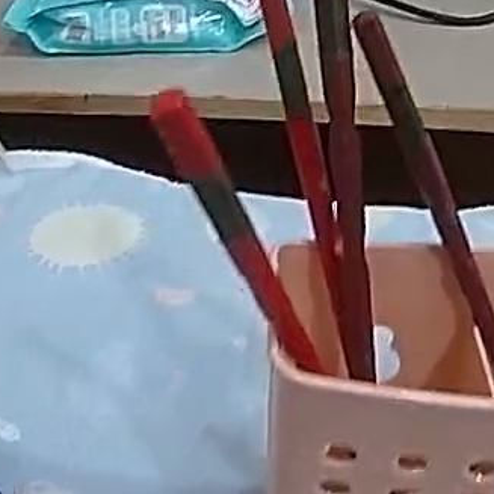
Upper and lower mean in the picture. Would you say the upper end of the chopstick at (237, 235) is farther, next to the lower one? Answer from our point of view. nope
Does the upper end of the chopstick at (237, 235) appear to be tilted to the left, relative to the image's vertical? yep
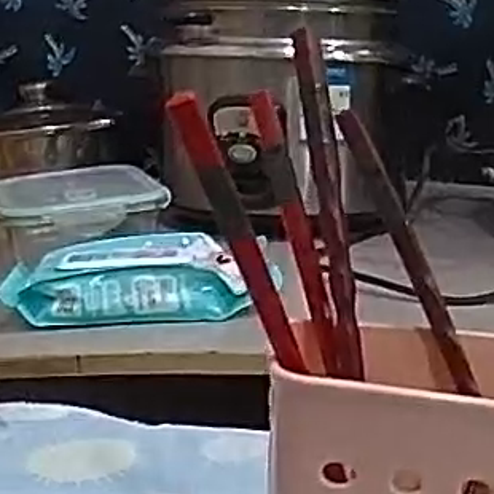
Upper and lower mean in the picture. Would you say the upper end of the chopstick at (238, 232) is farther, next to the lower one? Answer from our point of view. nope
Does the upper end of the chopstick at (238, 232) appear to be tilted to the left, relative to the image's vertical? yep
